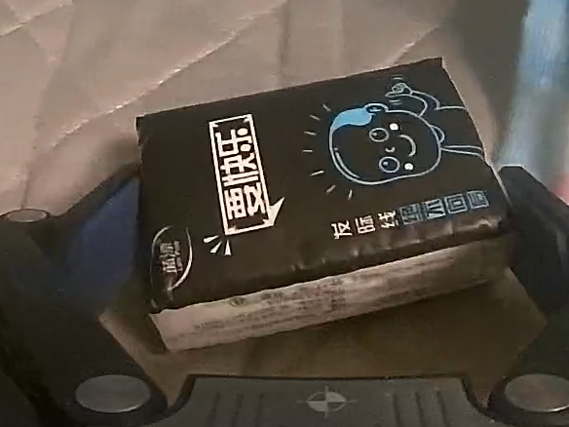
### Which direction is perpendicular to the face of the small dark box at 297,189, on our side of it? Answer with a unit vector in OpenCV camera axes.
x=-0.08, y=-0.49, z=-0.87

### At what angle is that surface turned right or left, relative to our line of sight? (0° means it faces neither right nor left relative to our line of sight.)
Left by 5 deg

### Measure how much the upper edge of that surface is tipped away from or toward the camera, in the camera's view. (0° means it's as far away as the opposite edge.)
Away by 31 deg

